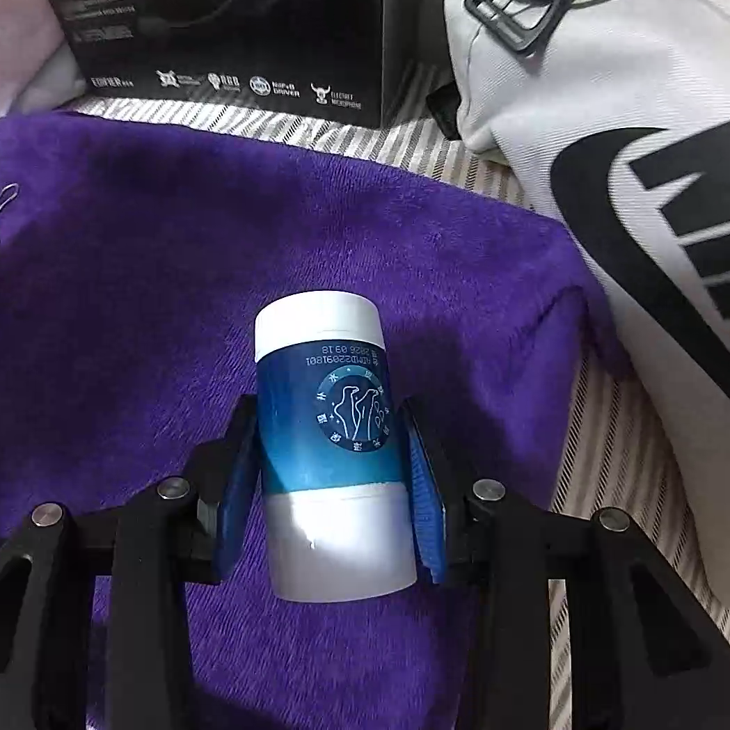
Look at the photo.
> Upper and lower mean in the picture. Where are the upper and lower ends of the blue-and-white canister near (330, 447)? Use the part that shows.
(311, 292) and (351, 600)
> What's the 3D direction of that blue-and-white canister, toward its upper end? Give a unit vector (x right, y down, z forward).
[-0.16, -0.93, 0.33]
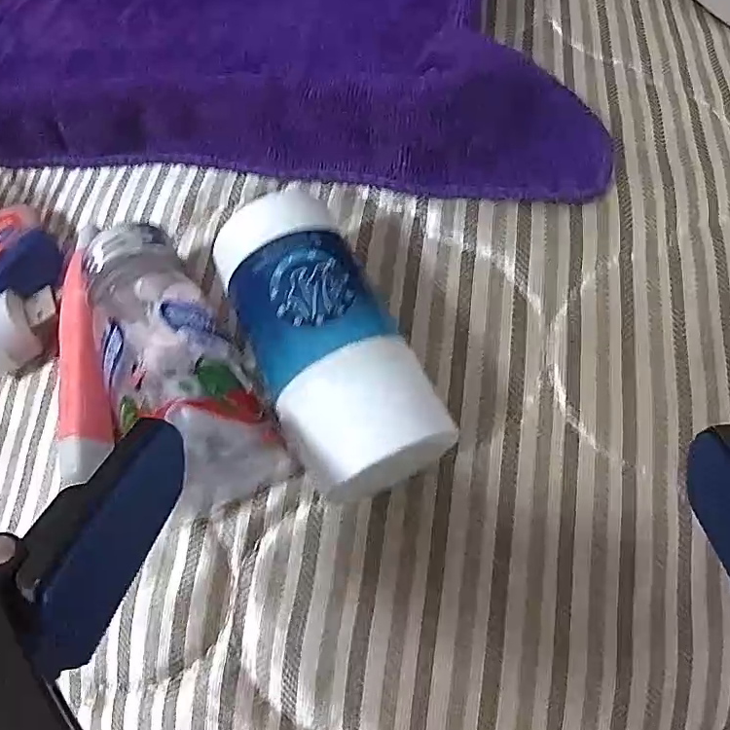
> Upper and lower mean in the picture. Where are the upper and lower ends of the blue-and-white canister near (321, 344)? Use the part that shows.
(255, 199) and (393, 485)
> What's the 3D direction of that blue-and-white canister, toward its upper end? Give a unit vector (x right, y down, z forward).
[-0.43, -0.84, 0.34]
